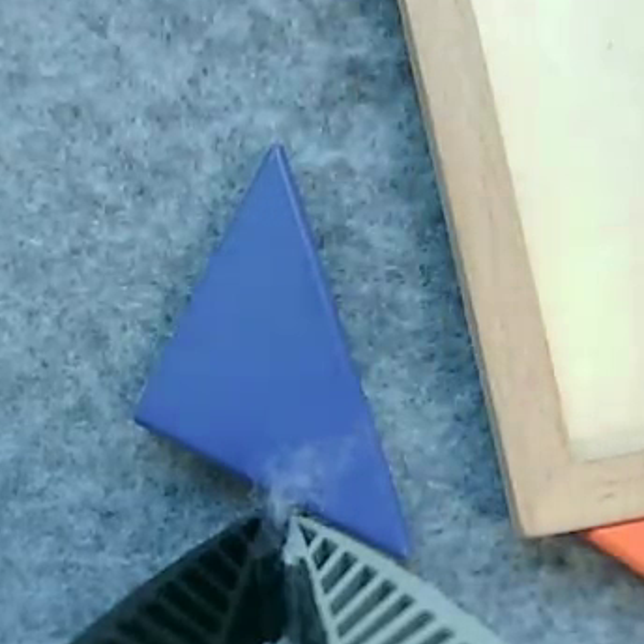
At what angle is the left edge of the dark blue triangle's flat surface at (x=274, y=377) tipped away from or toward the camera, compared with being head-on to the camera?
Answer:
Away by 7°.
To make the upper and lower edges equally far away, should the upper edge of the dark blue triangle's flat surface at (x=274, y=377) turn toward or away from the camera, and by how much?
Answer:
Turn it toward the camera by 7°.
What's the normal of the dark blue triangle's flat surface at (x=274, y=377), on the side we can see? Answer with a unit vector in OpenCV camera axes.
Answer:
(-0.06, -0.18, -0.98)
